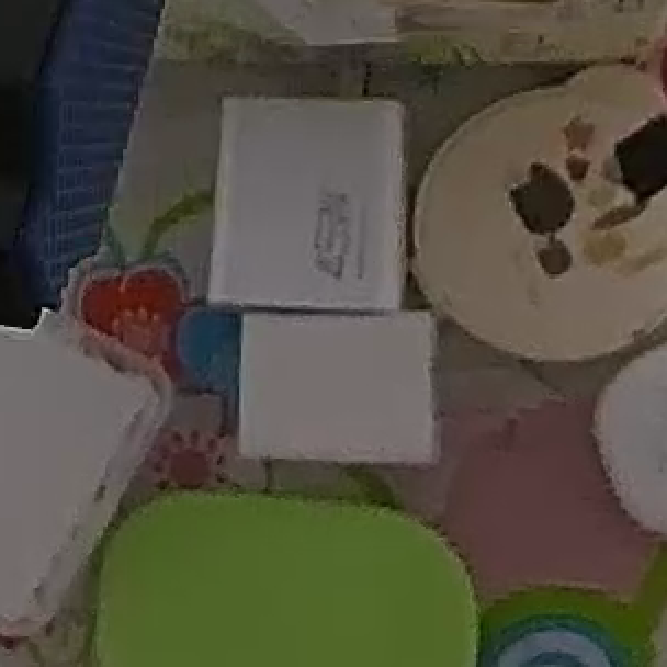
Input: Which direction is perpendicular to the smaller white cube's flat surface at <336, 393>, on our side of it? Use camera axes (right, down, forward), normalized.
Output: [-0.15, -0.09, -0.98]
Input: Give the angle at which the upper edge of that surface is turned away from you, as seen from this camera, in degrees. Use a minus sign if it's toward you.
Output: 3
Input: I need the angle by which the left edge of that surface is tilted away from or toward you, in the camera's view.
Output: 9° away.
